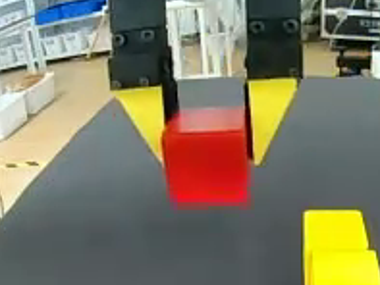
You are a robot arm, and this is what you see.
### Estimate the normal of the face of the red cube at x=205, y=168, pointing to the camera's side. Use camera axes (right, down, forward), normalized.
[-0.18, 0.33, -0.93]

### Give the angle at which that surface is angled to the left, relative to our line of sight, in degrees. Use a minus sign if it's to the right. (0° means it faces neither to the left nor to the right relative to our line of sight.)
9

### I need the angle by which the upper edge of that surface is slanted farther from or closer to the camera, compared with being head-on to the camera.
closer by 23 degrees

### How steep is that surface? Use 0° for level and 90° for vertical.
83 degrees

